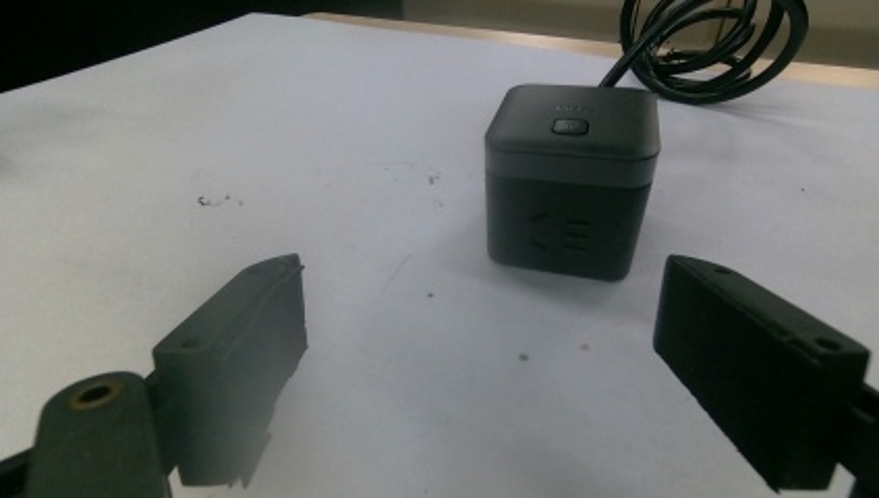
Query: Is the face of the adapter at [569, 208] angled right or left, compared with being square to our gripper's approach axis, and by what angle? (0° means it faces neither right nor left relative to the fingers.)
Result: 20 deg left
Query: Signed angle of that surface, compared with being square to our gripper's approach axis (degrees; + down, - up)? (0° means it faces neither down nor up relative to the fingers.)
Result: 24
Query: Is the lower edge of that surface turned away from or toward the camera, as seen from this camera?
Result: Away from the camera
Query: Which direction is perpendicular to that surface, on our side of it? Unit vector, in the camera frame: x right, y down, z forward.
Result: (-0.31, 0.64, -0.71)
